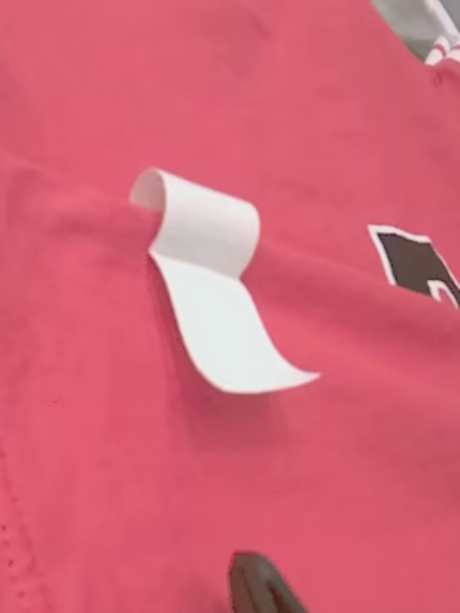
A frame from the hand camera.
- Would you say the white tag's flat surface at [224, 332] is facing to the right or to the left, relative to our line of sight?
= right
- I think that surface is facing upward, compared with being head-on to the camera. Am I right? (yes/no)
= yes
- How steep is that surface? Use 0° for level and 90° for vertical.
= 9 degrees
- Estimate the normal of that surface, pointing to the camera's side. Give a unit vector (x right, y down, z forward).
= [0.59, -0.62, -0.51]
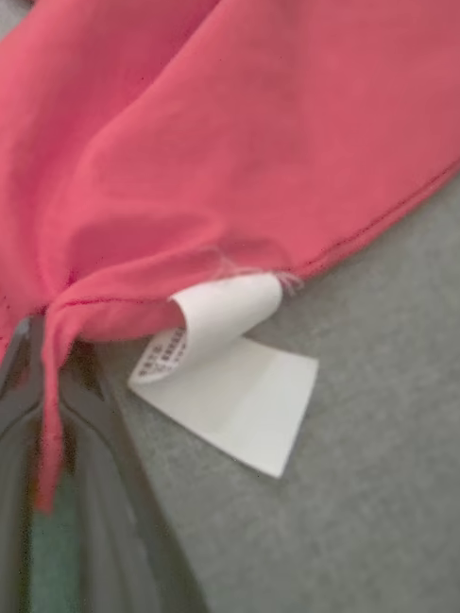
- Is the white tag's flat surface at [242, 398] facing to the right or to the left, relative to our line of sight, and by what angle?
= right by 22 degrees
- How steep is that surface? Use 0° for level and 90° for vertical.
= 4 degrees
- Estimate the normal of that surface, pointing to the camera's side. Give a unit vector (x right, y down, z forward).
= [0.33, -0.46, -0.82]
